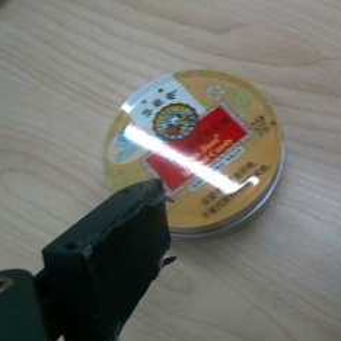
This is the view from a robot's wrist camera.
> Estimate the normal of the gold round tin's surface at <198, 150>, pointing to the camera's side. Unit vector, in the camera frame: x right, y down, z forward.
x=-0.30, y=-0.40, z=-0.87
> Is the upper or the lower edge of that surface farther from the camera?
Upper
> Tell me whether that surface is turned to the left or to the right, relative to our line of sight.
Left
